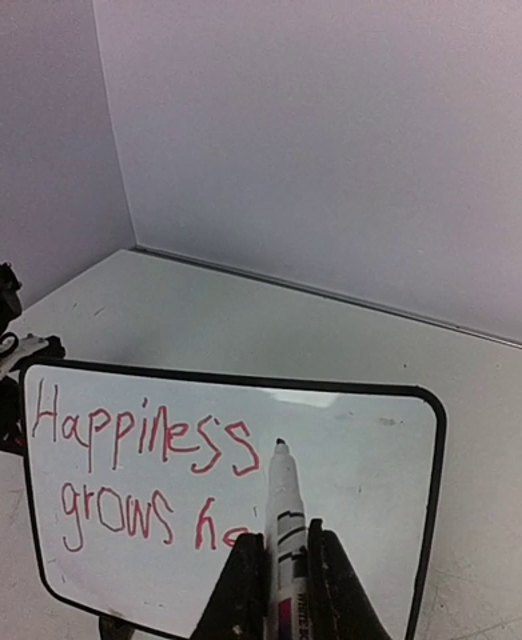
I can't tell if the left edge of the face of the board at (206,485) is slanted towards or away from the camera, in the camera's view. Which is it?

away

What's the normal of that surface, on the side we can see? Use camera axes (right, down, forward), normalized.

[-0.27, 0.01, -0.96]

